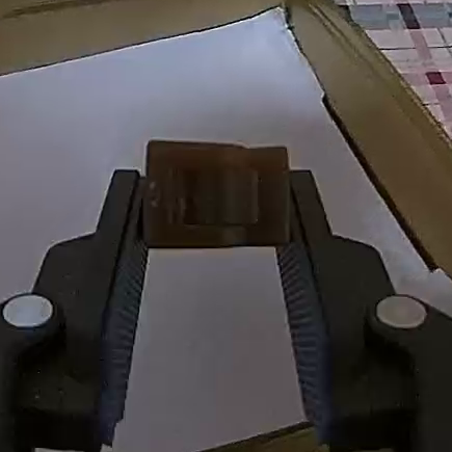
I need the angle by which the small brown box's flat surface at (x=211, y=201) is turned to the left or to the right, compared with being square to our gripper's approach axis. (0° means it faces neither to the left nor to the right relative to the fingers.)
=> 1° to the left
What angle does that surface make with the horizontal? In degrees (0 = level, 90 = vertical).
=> 49°
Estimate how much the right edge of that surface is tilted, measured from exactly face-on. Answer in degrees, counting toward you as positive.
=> 0
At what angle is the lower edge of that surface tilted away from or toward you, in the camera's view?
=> 7° away from me
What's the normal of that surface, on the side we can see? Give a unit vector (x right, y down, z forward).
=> x=0.02, y=0.15, z=-0.99
